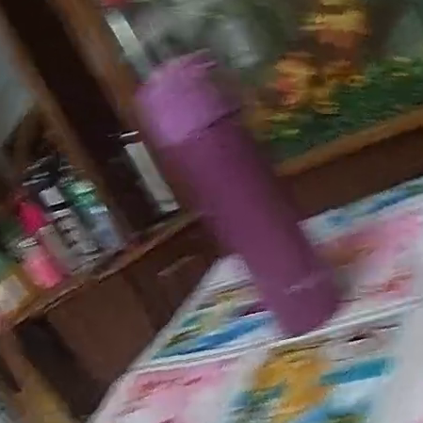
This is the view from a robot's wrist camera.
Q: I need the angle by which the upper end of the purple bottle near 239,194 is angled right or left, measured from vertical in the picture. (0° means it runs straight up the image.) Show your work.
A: Ends: upper 159,66; lower 319,325
Result: 32 degrees left
